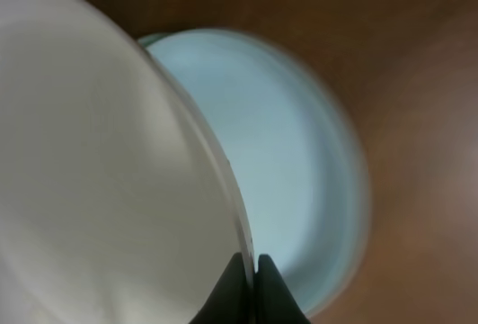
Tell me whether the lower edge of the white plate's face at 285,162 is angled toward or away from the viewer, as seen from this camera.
away

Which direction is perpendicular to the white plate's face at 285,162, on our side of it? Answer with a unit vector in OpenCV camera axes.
x=-0.28, y=0.23, z=-0.93

